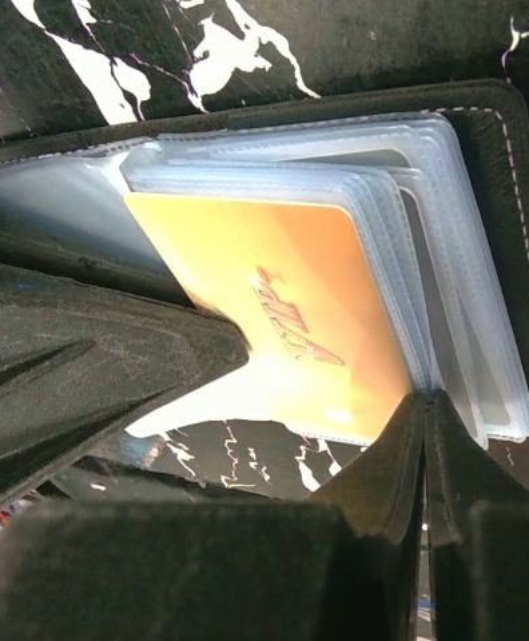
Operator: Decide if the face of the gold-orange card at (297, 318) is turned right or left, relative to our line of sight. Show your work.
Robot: Normal (right, down, forward): x=-0.45, y=0.71, z=-0.55
Result: left
